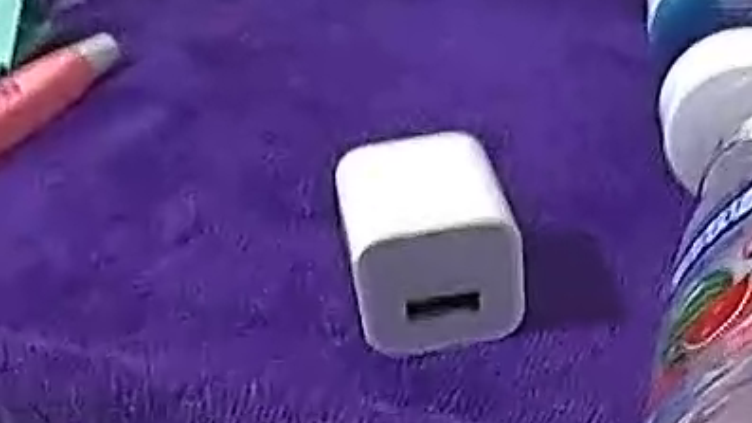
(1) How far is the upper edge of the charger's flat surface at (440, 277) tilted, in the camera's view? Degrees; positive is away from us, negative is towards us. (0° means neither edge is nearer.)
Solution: -35
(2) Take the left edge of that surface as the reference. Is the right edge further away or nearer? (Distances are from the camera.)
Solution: Further away.
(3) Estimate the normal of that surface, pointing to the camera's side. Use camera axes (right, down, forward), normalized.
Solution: [0.13, 0.51, -0.85]
